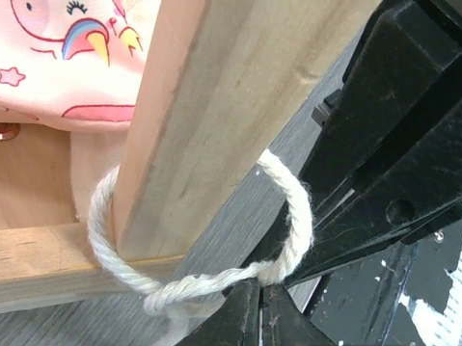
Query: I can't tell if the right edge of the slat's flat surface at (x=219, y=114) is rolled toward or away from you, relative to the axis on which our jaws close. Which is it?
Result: away from me
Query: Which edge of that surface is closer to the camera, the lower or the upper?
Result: the upper edge
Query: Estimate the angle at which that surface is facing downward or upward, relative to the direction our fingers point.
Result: downward by 23°
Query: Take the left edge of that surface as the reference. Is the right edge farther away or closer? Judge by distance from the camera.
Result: farther away
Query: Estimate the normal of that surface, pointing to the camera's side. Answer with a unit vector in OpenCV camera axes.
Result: [0.24, 0.87, -0.44]
